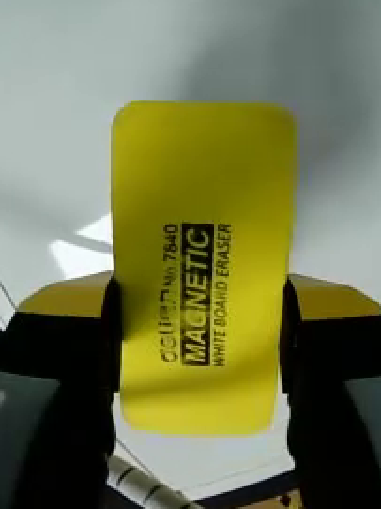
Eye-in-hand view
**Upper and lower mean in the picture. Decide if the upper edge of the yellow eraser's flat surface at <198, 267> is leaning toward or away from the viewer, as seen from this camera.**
Toward the viewer.

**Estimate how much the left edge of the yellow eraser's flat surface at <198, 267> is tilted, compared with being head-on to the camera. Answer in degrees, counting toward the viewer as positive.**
-3

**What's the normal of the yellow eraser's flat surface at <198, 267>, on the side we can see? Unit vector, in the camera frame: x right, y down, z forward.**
x=-0.06, y=0.28, z=-0.96

